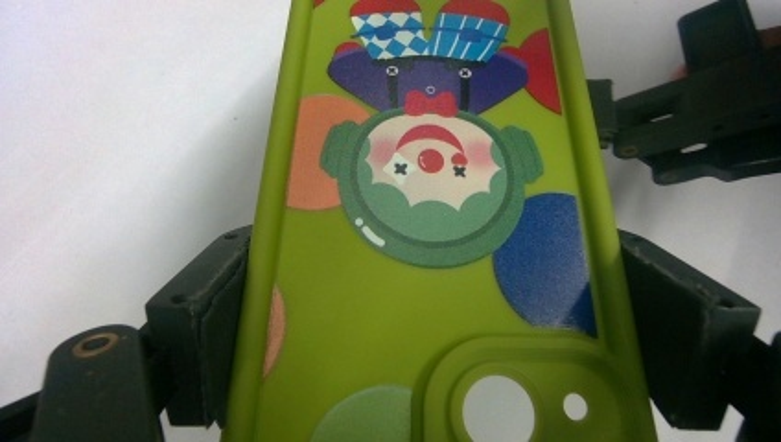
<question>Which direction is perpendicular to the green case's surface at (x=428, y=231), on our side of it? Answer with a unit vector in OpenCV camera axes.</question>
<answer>(-0.01, -0.31, -0.95)</answer>
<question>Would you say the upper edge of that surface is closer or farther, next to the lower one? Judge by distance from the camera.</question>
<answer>farther</answer>
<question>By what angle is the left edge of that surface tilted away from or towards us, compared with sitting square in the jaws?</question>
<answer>away by 1 deg</answer>
